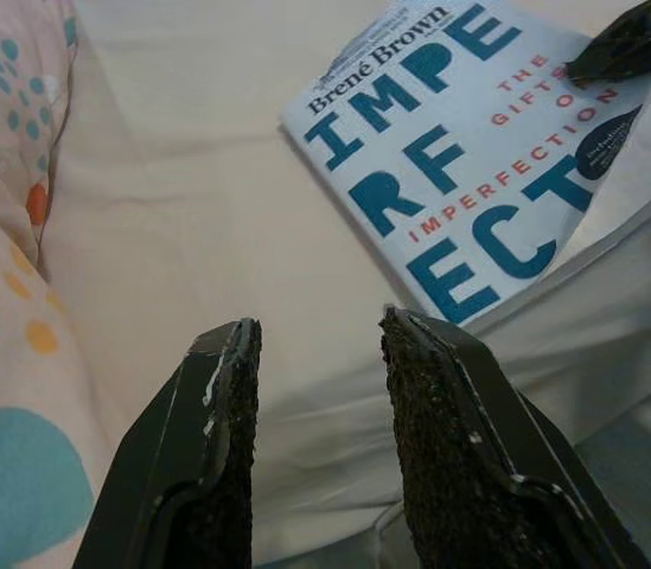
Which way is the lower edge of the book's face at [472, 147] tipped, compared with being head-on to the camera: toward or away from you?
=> toward me
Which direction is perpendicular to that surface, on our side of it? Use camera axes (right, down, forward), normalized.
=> (-0.28, -0.40, -0.87)
